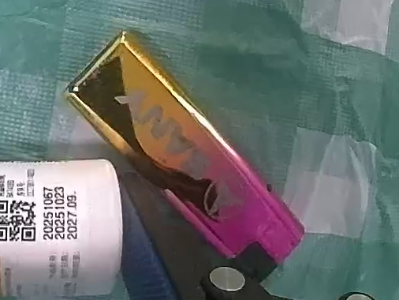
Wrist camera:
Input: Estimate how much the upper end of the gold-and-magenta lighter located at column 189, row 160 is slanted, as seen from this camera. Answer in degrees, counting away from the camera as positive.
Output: -22
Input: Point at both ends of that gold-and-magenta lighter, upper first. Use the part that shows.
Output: column 90, row 62 and column 283, row 260
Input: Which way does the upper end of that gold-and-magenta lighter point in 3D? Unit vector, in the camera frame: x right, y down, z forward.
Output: (-0.66, -0.67, -0.34)
